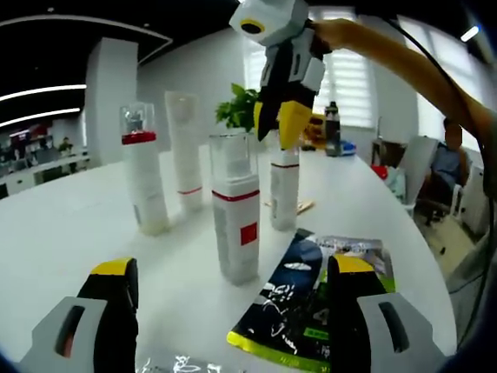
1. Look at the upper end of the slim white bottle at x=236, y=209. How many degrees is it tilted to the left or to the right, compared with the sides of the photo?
4 degrees to the left
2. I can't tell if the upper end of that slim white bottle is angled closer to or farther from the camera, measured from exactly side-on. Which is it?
closer to the camera
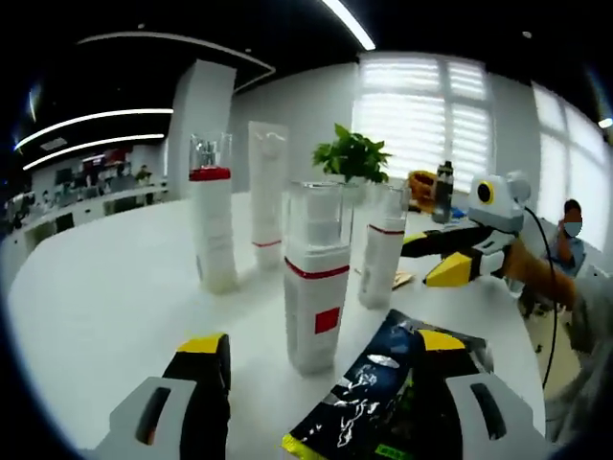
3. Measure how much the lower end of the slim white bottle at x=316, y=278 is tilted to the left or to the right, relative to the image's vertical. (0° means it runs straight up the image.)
3 degrees to the left
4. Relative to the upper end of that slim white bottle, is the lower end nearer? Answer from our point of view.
nope
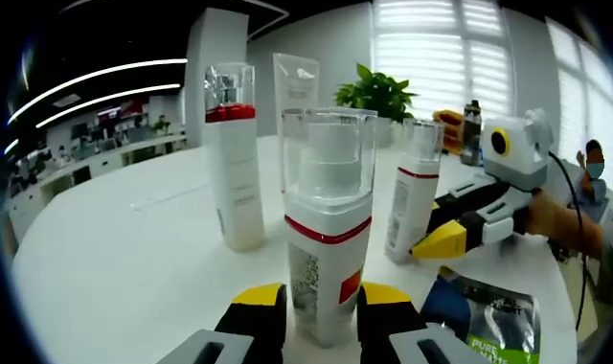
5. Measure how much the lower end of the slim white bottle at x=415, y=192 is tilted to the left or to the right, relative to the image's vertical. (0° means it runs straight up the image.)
13 degrees to the left
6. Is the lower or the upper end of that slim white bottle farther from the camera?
the lower end
